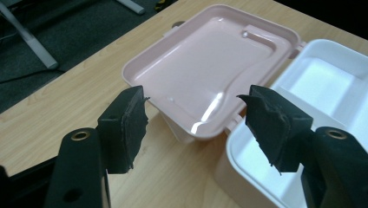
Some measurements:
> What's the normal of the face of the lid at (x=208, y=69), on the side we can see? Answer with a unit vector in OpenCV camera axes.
(-0.08, -0.52, -0.85)
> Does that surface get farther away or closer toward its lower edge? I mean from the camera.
Closer.
